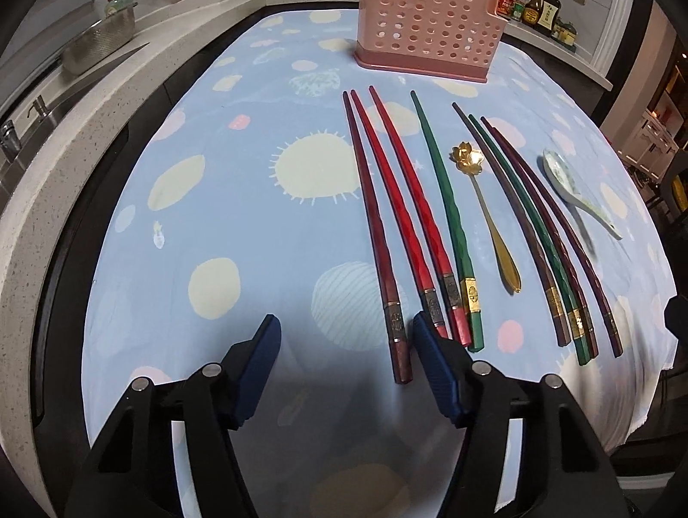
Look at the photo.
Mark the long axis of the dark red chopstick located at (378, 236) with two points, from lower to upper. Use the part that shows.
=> (404, 383) and (344, 91)
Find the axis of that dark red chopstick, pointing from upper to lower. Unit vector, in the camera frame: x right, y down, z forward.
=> (0.12, 0.90, -0.42)
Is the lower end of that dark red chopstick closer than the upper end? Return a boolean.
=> True
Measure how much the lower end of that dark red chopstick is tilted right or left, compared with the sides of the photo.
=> Right by 12 deg
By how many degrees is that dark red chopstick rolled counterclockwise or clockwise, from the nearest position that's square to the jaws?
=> Counterclockwise by 9 deg
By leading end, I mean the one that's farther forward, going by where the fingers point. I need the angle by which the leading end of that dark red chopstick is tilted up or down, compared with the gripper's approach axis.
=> Up by 47 deg
